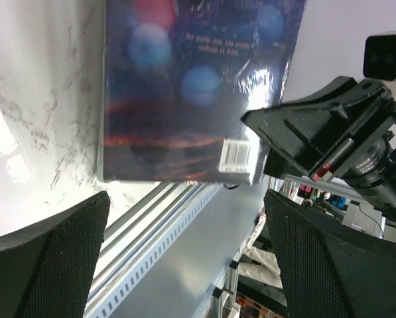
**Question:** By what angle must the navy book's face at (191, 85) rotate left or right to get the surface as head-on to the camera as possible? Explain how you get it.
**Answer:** Normal (right, down, forward): [0.28, 0.36, -0.89]
Result: turn it 15° left

